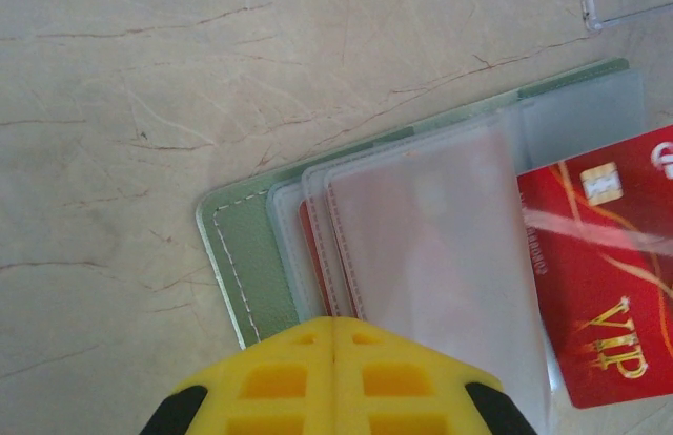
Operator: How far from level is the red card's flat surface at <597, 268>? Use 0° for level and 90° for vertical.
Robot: 42 degrees
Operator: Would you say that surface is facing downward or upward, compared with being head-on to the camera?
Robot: Downward
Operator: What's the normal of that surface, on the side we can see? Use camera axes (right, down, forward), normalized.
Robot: x=-0.21, y=0.33, z=-0.92
